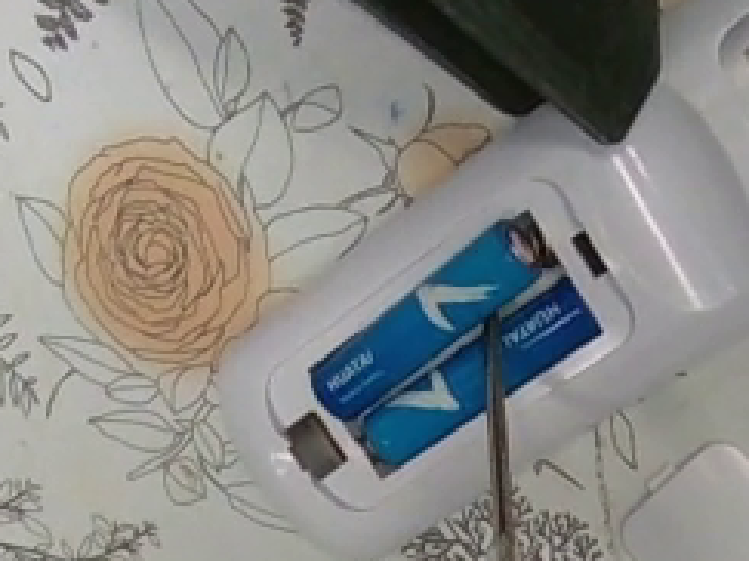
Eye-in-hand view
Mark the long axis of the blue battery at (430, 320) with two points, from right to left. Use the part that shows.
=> (541, 234) and (322, 404)
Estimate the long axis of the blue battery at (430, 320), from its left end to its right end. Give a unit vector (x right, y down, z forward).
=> [0.74, -0.58, -0.33]
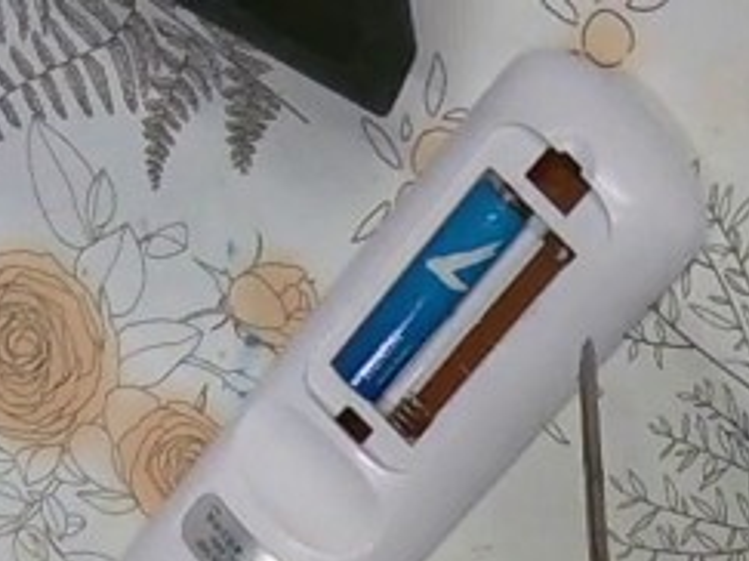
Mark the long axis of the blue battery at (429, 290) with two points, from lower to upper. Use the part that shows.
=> (349, 385) and (512, 191)
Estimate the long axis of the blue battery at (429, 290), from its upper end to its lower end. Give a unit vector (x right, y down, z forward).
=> [-0.64, 0.75, 0.17]
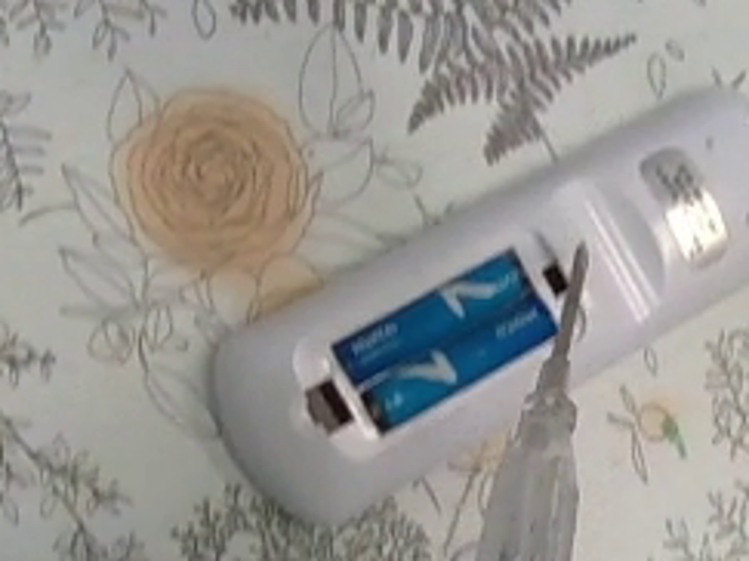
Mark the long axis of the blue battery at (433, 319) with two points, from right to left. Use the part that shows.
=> (525, 271) and (342, 367)
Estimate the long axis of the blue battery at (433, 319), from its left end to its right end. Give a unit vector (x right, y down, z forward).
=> [0.86, -0.44, 0.25]
